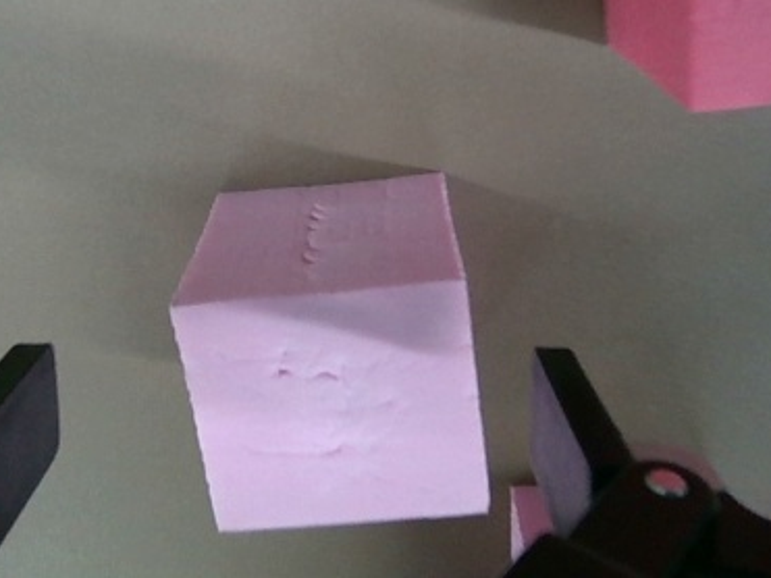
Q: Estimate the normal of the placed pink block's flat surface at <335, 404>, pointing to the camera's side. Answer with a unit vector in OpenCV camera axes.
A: (0.00, 0.50, -0.87)
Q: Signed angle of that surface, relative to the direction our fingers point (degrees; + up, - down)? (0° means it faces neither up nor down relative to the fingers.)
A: -11
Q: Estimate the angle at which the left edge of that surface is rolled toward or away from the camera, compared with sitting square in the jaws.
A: 3° away from the camera
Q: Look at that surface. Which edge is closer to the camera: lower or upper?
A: the upper edge
